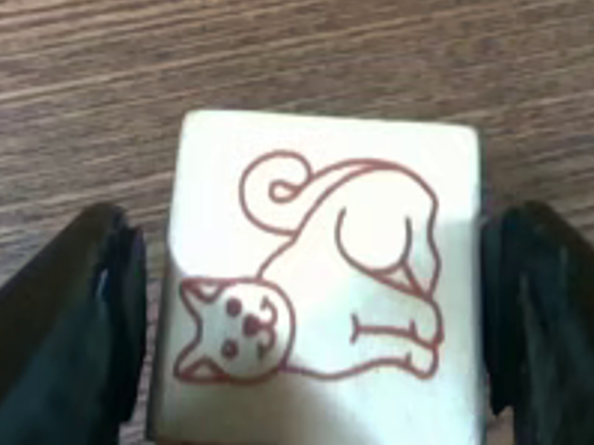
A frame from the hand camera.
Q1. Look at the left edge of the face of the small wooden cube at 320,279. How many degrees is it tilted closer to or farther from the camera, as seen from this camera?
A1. closer by 1°

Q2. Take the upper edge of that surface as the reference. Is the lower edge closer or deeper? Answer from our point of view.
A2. closer

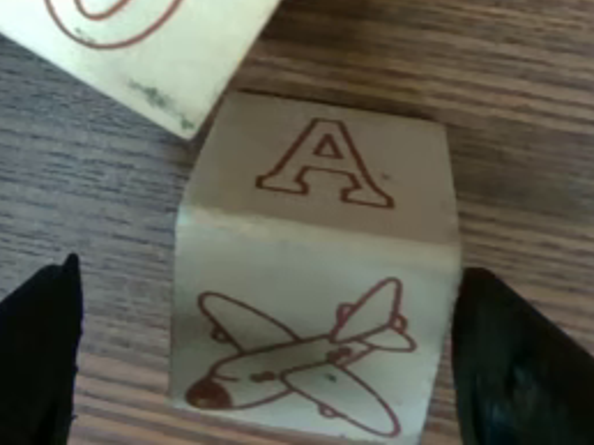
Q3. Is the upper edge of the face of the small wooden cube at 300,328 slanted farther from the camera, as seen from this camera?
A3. no

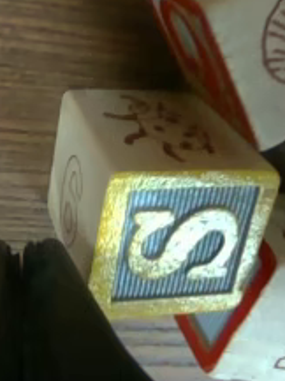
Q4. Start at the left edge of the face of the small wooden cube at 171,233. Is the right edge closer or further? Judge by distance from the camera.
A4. further

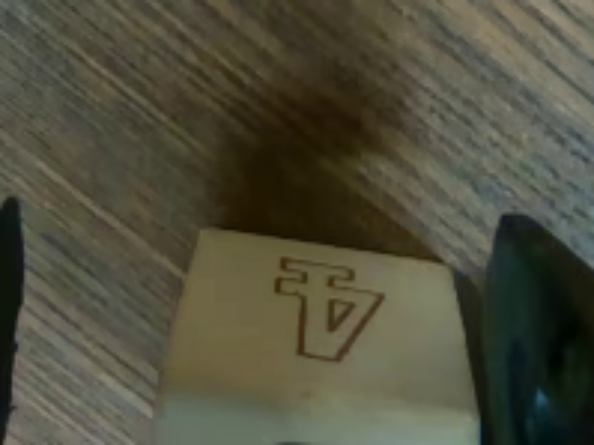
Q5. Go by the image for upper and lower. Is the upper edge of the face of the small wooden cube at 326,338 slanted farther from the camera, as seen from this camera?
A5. yes

